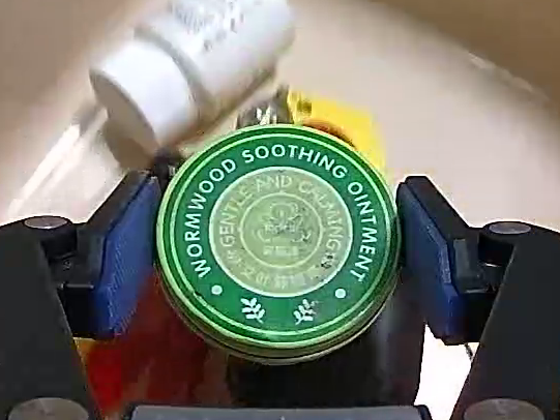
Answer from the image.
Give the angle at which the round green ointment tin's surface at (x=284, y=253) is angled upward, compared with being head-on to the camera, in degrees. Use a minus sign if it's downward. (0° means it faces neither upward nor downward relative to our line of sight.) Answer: 18
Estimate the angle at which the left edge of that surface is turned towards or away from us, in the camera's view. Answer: towards by 2°
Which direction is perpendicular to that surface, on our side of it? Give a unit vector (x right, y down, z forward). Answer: x=0.02, y=-0.36, z=-0.93
